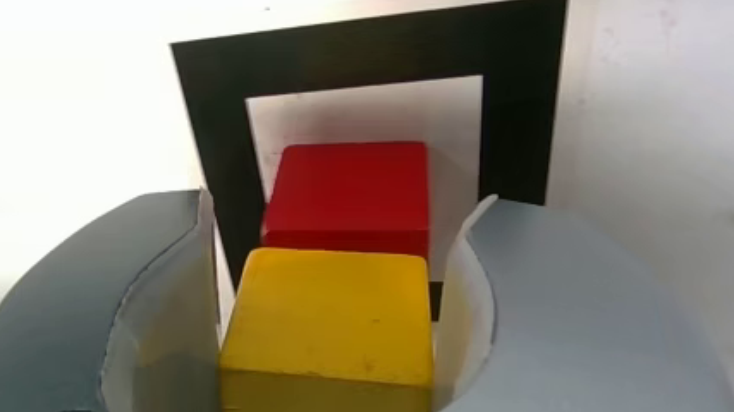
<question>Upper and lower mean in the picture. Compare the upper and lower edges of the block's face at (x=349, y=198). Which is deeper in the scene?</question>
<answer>the upper edge</answer>
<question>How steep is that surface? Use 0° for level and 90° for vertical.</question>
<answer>90°</answer>
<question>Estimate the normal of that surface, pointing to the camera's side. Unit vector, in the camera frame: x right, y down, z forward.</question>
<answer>(-0.02, -0.81, -0.59)</answer>
